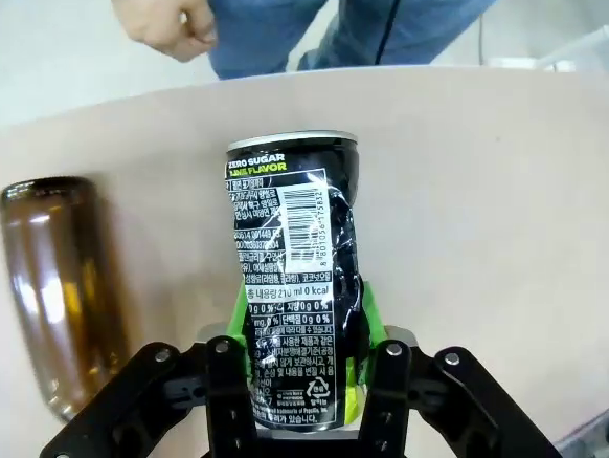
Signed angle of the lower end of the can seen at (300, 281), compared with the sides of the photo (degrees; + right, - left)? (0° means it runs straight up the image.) 1
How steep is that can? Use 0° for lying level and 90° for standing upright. 1 deg.
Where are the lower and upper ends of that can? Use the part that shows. (302, 431) and (295, 131)
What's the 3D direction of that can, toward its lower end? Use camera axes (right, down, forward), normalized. (0.03, 1.00, 0.02)
